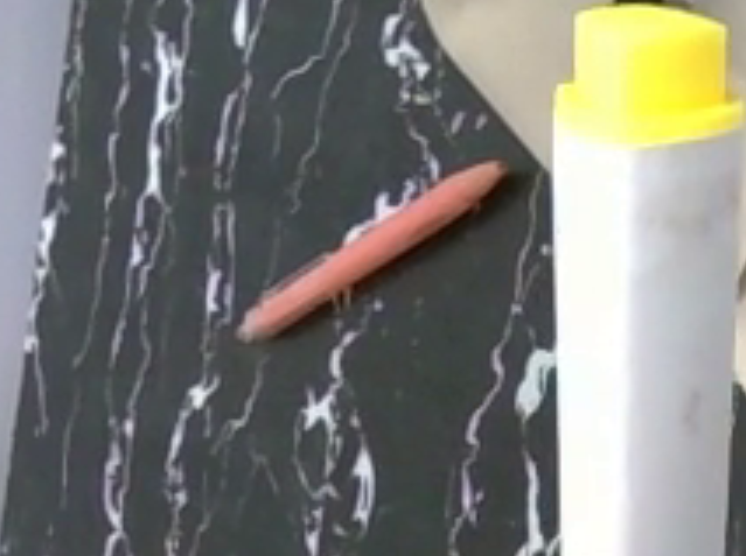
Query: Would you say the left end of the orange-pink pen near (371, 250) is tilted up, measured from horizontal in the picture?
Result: no
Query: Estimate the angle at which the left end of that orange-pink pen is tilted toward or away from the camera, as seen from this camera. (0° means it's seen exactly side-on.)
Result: 49 degrees away from the camera
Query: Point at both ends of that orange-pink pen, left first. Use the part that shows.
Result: (238, 335) and (504, 166)
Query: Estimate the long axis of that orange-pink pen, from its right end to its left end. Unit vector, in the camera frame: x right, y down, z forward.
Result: (-0.56, 0.35, 0.75)
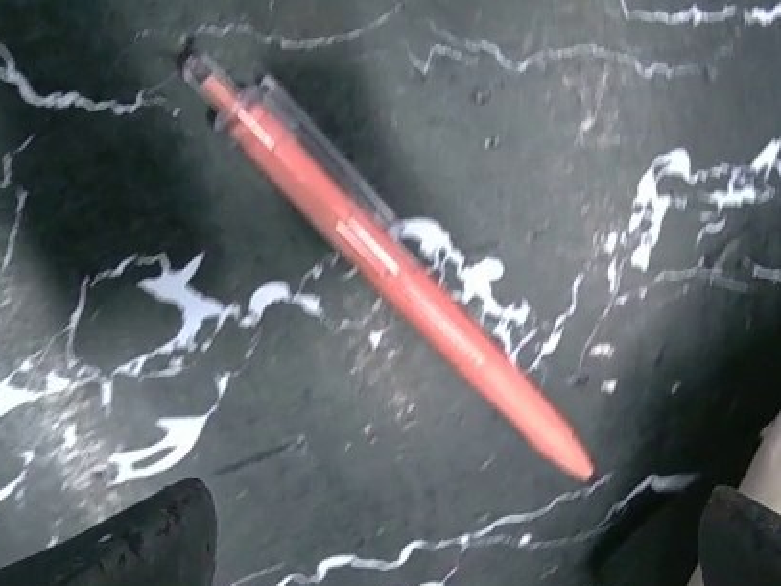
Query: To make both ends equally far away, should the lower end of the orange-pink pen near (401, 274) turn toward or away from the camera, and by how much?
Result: turn it 24 degrees toward the camera
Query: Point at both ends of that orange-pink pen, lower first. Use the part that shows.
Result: (586, 480) and (195, 44)
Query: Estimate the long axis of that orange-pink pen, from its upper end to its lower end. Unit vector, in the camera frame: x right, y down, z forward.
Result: (0.63, 0.68, 0.37)
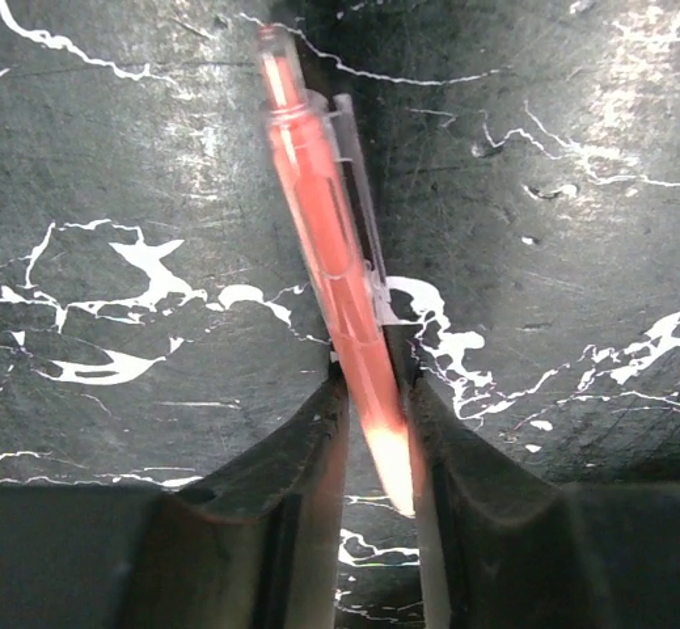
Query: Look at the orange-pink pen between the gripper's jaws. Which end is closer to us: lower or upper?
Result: the upper end
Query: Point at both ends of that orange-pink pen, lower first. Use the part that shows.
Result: (408, 515) and (269, 25)
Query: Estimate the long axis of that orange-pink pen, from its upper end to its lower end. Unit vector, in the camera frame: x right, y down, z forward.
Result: (0.23, 0.76, 0.61)
